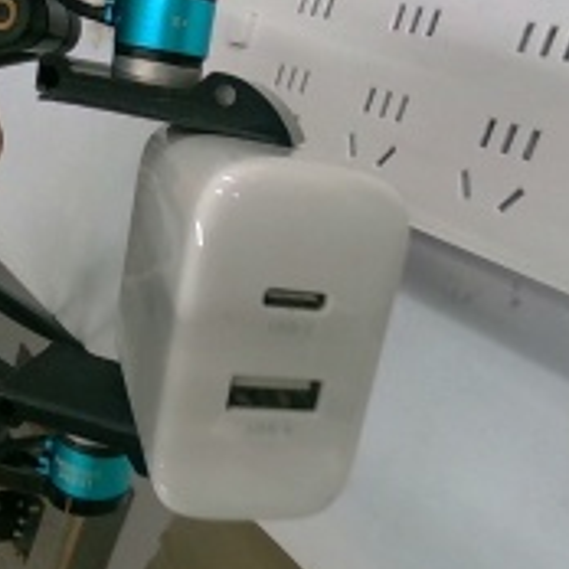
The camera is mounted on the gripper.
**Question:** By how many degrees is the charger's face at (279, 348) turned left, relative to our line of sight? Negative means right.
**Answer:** -13

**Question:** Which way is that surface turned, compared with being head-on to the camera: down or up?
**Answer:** down

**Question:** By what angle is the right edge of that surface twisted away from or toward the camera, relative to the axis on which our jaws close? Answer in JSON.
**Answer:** {"direction": "away", "degrees": 6}

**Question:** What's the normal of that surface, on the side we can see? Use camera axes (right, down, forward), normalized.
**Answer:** x=0.21, y=0.30, z=-0.93

